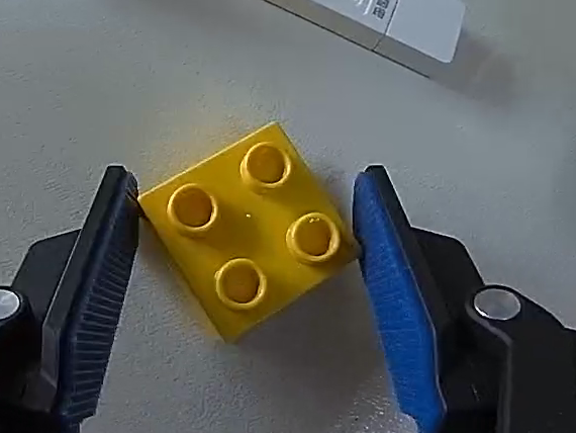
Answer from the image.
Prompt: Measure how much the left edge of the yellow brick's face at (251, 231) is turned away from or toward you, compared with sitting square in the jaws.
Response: 1° toward me.

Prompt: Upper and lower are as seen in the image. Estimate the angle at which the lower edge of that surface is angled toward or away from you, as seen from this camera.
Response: 8° toward me.

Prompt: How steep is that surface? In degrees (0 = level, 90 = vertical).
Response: 7°.

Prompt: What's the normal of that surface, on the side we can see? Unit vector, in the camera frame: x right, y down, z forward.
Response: x=0.09, y=-0.16, z=-0.98

